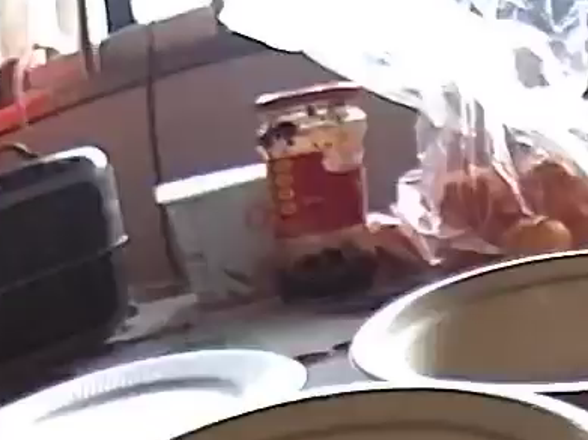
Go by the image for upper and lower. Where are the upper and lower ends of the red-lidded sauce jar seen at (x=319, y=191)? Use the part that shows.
(x=311, y=85) and (x=329, y=298)
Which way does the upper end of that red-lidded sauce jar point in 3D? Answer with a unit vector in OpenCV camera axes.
x=-0.14, y=-0.99, z=-0.10
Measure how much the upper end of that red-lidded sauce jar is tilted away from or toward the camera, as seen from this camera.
Toward by 4°
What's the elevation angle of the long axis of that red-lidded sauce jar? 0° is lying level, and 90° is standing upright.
88°
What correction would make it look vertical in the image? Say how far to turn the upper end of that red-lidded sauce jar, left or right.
Turn it right by 5°
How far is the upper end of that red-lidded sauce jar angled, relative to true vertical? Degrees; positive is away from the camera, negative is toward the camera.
0
